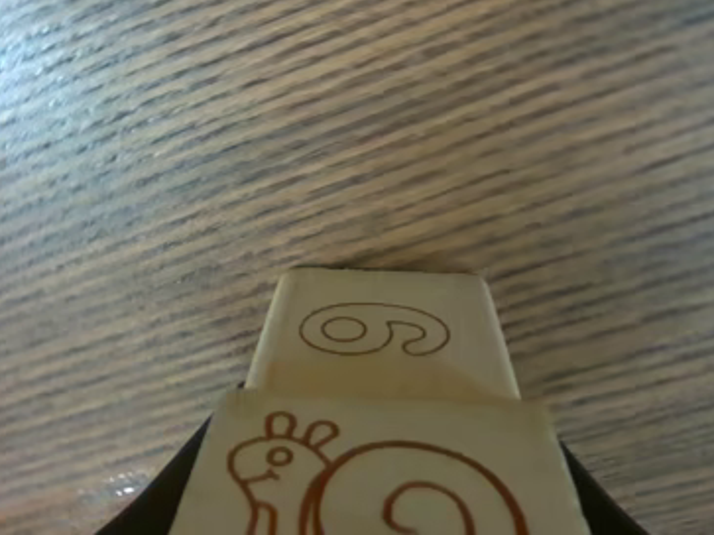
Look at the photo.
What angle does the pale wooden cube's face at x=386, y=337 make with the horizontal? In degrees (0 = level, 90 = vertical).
84°
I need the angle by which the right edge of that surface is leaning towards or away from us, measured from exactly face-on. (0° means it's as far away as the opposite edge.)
away by 5°
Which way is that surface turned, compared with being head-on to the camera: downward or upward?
up
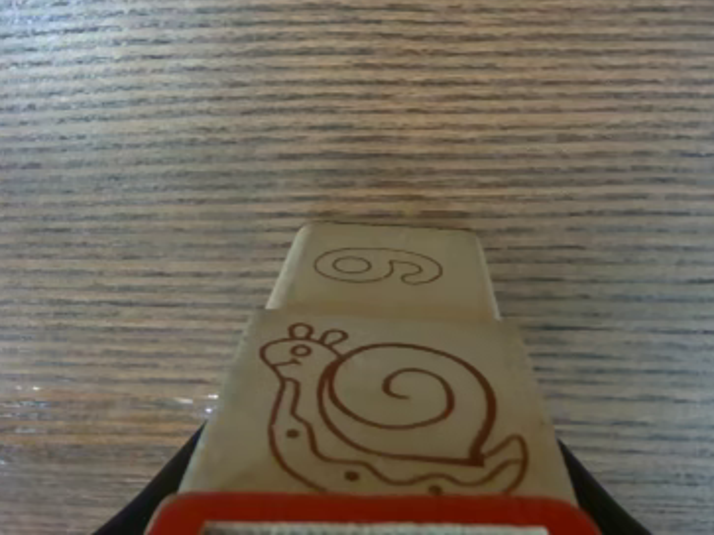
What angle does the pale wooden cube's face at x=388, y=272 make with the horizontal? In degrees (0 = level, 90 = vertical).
89°
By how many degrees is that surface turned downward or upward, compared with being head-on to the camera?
up by 63°
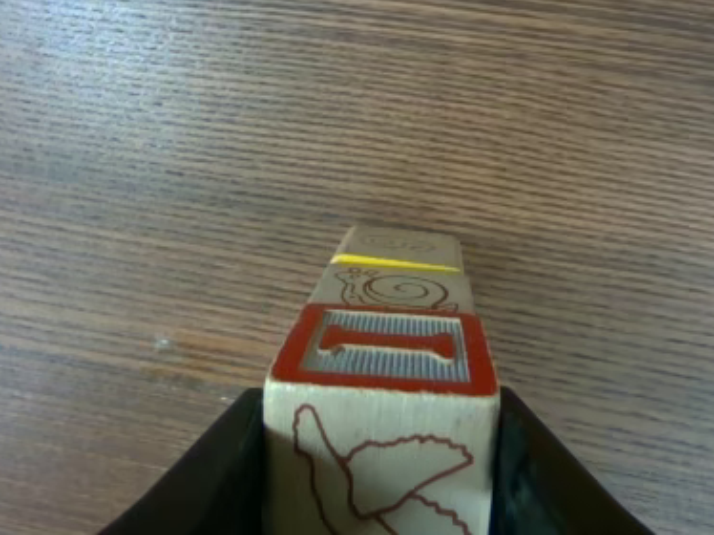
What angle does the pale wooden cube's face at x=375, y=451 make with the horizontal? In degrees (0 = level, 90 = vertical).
3°
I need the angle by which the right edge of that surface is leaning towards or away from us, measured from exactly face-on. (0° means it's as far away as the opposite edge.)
towards by 3°
